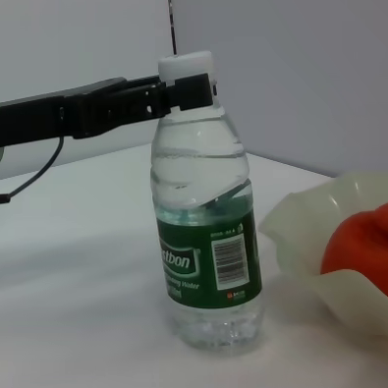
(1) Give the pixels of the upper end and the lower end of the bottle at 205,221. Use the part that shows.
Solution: 190,101 and 223,349
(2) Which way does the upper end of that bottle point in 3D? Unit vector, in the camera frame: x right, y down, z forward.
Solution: (-0.12, -0.96, -0.25)
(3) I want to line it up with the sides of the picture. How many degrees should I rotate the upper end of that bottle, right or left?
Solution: Turn it right by 8 degrees.
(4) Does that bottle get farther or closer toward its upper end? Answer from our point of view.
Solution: Closer.
